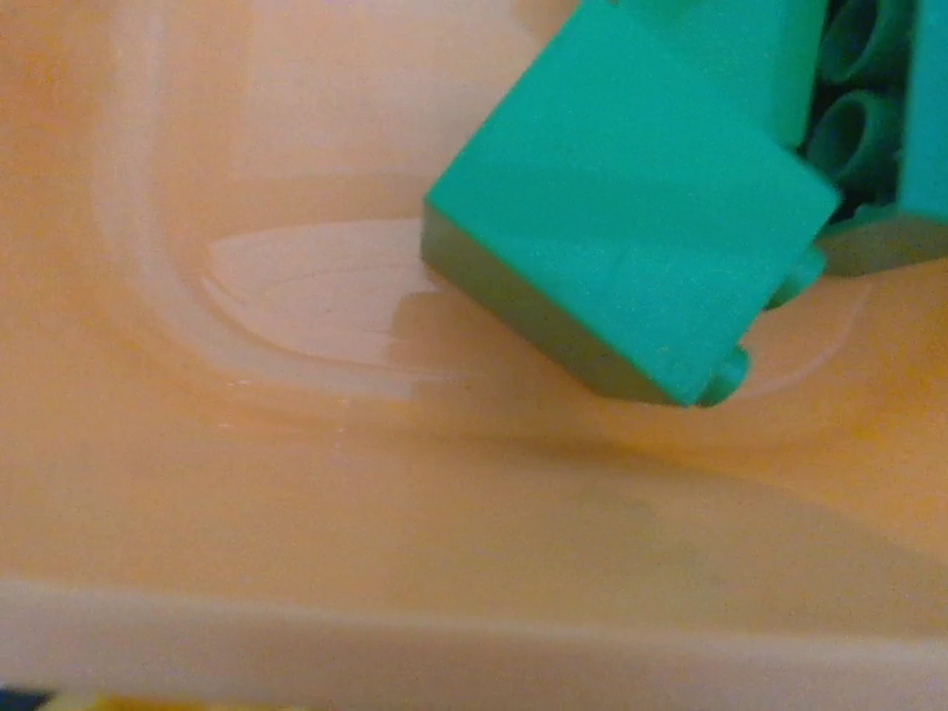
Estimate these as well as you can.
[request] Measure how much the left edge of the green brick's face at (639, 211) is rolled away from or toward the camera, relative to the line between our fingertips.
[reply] 4 degrees toward the camera
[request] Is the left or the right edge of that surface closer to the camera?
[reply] the left edge
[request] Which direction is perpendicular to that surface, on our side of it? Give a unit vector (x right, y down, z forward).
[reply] [0.08, -0.04, -1.00]
